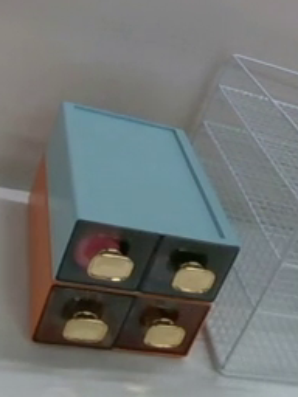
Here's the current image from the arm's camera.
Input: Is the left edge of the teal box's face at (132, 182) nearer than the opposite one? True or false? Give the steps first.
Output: Normal (right, down, forward): [0.34, -0.80, -0.49]
Result: true
